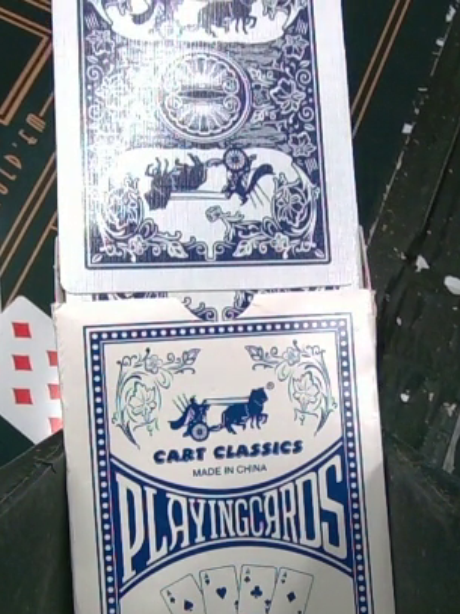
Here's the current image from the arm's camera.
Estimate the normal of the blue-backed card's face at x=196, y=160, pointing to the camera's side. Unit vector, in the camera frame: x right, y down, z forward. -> (0.08, -0.22, -0.97)
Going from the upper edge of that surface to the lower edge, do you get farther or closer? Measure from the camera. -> closer
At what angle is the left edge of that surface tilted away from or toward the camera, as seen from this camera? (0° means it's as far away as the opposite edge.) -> toward the camera by 2 deg
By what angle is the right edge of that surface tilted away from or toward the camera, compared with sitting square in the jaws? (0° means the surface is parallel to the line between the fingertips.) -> away from the camera by 5 deg
